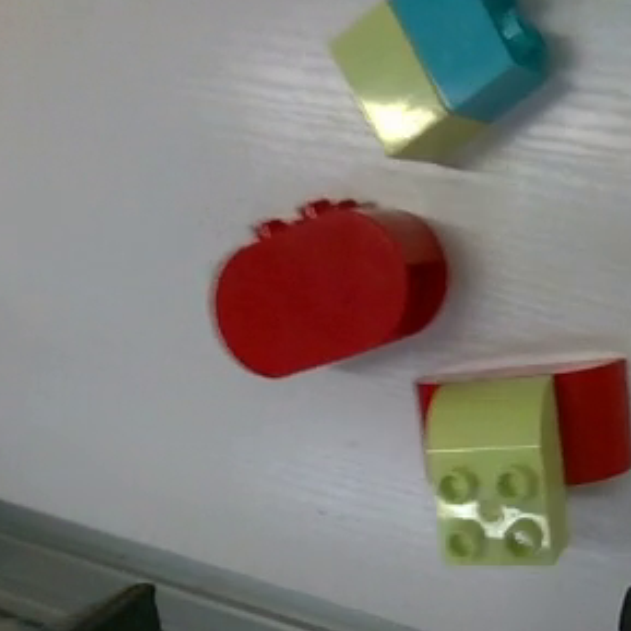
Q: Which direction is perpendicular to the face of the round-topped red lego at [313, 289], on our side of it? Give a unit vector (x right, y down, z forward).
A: (-0.47, 0.10, -0.88)
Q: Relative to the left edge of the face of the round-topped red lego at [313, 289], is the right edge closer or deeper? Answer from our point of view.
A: closer
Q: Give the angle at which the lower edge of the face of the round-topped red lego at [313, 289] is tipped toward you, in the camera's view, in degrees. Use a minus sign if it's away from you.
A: -5
